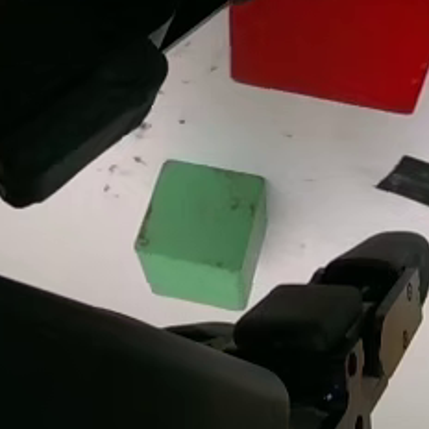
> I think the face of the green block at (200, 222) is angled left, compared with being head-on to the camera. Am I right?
yes
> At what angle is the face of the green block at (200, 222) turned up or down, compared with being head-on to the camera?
up by 26 degrees
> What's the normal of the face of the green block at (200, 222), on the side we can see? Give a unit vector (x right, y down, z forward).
(-0.12, -0.44, -0.89)
